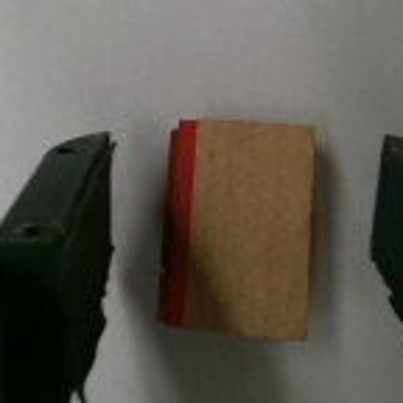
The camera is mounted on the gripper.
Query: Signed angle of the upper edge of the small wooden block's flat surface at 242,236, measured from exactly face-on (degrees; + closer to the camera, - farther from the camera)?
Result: 0
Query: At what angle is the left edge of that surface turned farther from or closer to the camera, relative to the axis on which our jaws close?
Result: 5° farther
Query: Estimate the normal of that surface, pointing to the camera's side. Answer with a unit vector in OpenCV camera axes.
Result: x=-0.04, y=-0.05, z=-1.00
